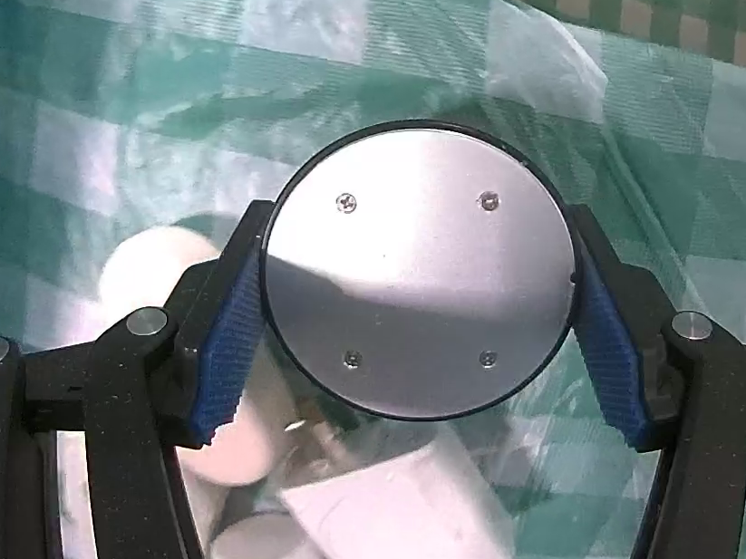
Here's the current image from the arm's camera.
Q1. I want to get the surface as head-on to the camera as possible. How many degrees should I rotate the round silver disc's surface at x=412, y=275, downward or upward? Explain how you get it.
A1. Normal (right, down, forward): [-0.09, 0.24, -0.97]
Result: Turn it up by 14°.

